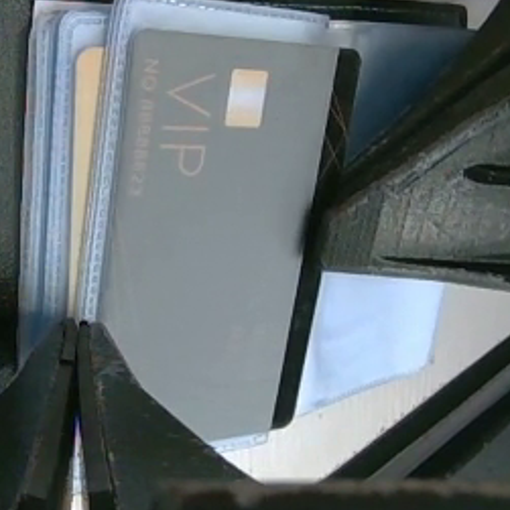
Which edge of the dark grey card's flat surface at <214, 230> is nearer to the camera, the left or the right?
left
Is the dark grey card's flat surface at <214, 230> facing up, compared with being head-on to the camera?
no
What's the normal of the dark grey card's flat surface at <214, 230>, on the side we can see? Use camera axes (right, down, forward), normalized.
(0.69, 0.28, -0.67)
